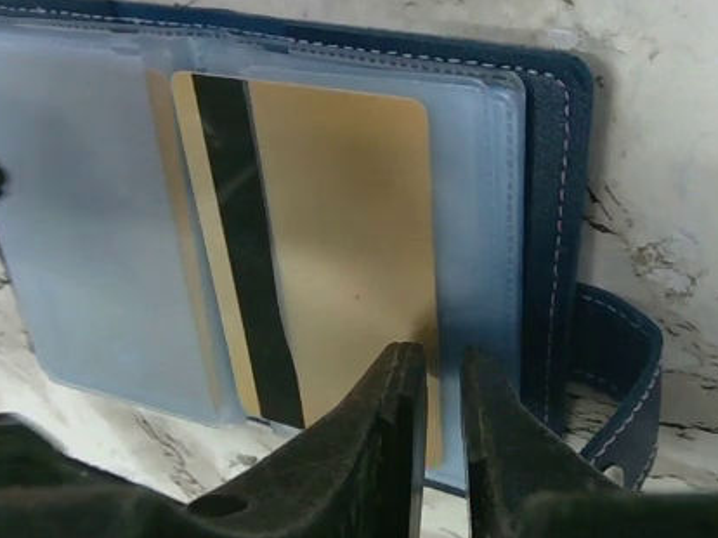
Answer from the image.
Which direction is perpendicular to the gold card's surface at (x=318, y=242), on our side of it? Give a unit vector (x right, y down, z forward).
[-0.49, 0.46, -0.74]

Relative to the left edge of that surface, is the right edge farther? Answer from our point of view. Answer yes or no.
No.

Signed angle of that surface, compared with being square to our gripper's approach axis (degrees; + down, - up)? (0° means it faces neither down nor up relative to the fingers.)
-21

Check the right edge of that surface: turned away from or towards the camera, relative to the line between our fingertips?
Towards.

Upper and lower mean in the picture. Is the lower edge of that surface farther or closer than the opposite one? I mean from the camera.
Farther.

